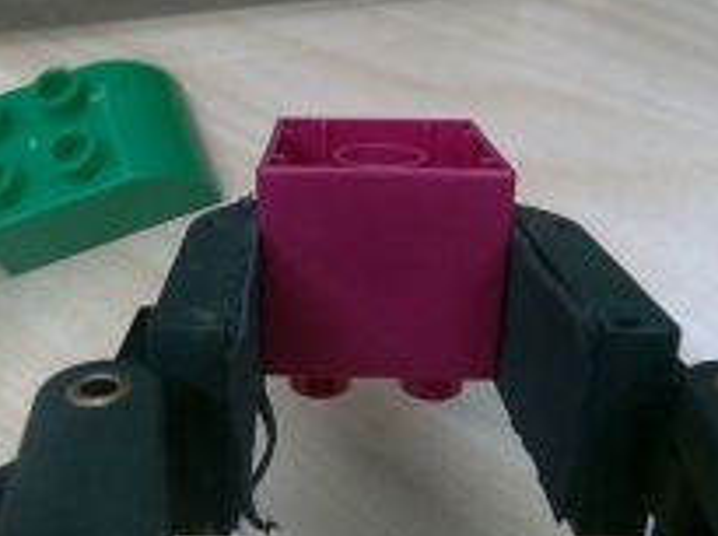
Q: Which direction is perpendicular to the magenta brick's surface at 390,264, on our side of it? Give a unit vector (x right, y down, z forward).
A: (0.03, 0.36, -0.93)
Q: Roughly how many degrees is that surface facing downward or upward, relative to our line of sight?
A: 21 deg down
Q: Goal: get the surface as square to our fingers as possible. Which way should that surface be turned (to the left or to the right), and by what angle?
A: turn it 2 deg right
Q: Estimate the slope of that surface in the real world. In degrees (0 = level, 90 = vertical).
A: 46 deg
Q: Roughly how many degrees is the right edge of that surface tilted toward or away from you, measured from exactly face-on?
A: 4 deg away
